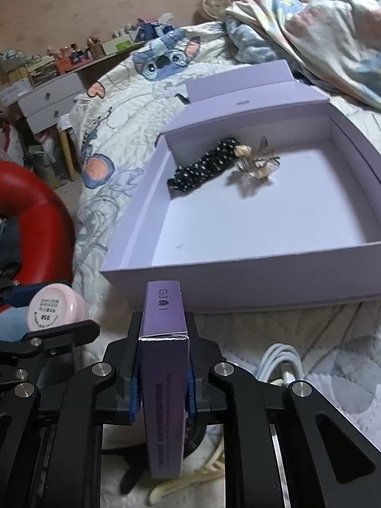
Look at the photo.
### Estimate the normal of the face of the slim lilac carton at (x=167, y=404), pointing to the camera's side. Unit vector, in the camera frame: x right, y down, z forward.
[0.11, 0.26, -0.96]

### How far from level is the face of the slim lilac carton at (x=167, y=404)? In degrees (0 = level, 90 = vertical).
55 deg

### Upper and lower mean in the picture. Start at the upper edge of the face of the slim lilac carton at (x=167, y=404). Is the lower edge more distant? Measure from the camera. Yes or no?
yes

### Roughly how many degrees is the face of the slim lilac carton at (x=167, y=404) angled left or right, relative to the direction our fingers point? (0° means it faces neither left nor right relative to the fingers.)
0 deg

